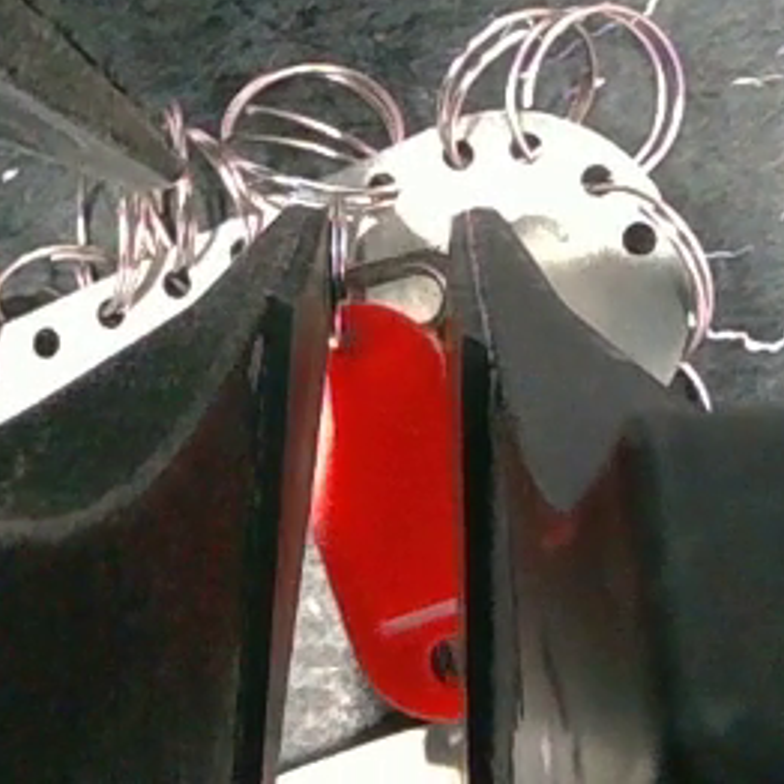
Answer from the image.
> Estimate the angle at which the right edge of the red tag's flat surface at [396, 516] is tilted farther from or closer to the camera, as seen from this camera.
17° closer
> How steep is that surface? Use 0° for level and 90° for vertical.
2°
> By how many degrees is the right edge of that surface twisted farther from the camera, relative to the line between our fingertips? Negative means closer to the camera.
-15
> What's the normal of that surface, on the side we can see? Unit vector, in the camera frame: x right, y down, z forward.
[-0.29, 0.05, -0.96]
